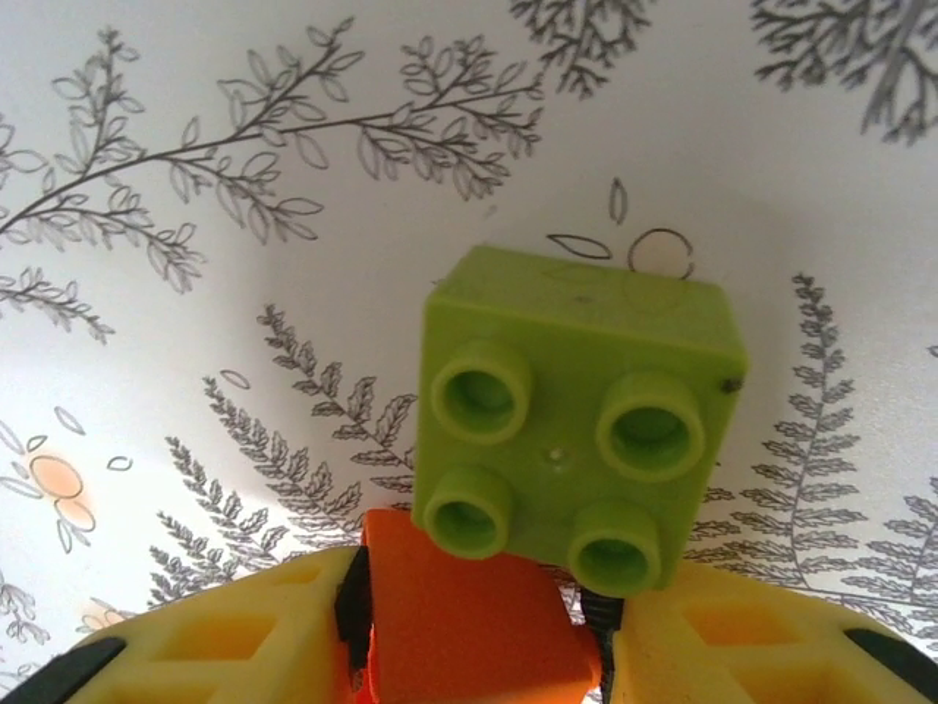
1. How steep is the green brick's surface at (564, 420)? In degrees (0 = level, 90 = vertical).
4°
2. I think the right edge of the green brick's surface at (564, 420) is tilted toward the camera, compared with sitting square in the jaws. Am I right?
yes
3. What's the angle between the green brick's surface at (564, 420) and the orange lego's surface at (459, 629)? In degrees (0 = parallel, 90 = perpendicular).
77°
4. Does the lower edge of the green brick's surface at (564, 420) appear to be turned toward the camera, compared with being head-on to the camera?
no
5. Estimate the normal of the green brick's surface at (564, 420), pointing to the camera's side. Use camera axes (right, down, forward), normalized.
(-0.24, 0.38, -0.90)
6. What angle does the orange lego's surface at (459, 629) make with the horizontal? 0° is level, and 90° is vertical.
81°
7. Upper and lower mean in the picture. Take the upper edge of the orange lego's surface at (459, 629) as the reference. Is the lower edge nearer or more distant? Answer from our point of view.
nearer
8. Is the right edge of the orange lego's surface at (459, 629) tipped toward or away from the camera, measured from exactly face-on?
away
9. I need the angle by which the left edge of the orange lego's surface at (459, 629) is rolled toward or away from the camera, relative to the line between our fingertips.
13° toward
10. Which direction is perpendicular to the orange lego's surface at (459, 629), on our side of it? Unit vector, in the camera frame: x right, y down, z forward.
(0.20, -0.76, -0.62)
